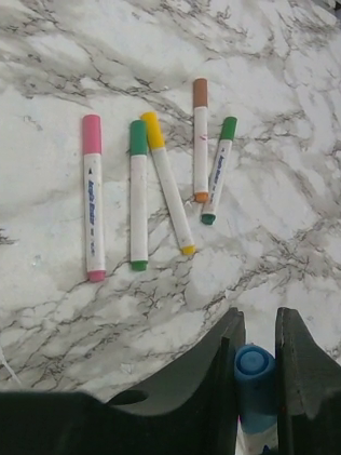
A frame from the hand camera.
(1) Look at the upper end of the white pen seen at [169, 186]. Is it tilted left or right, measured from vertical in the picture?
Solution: left
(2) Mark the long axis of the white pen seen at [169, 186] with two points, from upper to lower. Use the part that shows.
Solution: [147, 112] and [189, 254]
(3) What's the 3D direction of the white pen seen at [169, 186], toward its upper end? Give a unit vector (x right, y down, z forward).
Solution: [-0.28, -0.96, 0.03]
